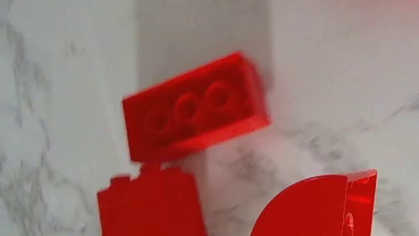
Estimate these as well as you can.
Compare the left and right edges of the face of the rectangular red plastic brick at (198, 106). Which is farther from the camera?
Left

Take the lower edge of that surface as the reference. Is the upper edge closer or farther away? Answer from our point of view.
Farther away

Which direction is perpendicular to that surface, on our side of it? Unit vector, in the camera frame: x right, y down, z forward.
[-0.49, -0.17, -0.85]

